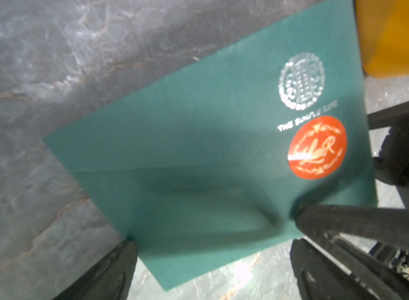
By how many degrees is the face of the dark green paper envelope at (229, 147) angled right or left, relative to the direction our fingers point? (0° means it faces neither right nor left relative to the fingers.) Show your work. Normal (right, down, forward): (0.06, 0.32, -0.95)
Fingers: (0.04, -0.45, 0.89)
Result: 6° right
